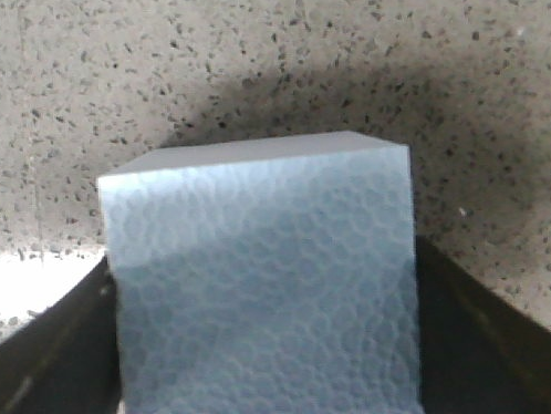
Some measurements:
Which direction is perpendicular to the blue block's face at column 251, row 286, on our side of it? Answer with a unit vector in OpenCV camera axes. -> (0.07, 0.13, -0.99)
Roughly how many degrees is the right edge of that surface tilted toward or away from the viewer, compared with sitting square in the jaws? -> away by 4 degrees
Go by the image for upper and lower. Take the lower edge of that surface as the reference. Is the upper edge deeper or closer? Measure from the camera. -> closer
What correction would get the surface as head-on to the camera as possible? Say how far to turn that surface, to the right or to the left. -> turn it left by 2 degrees
